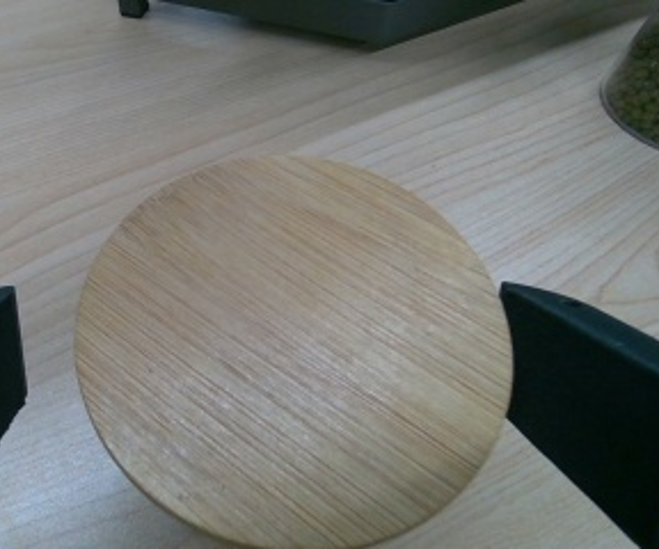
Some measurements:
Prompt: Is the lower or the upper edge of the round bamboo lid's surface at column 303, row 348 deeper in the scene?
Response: Upper.

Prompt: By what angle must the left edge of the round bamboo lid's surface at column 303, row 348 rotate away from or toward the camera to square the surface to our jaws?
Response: Turn it 3° toward the camera.

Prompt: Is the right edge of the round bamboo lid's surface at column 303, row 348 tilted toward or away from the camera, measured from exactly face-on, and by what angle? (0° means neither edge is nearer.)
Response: 8° away.

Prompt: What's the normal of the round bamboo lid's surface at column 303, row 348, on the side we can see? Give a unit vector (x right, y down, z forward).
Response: (0.17, -0.51, -0.85)

